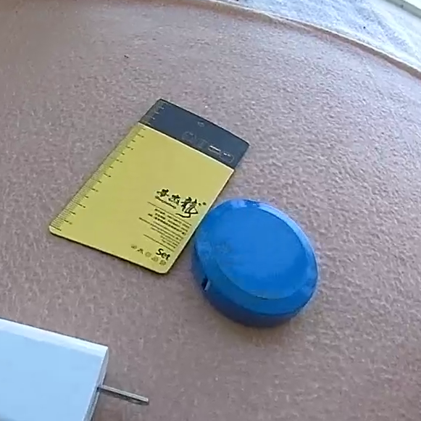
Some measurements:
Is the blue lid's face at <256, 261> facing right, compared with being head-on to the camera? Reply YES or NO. YES
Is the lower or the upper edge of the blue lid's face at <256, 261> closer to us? lower
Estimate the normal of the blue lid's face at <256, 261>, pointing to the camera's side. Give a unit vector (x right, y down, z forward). [0.17, -0.61, -0.78]
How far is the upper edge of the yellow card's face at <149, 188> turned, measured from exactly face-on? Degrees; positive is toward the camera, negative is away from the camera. -41
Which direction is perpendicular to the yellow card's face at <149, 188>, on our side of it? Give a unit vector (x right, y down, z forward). [0.19, -0.61, -0.77]
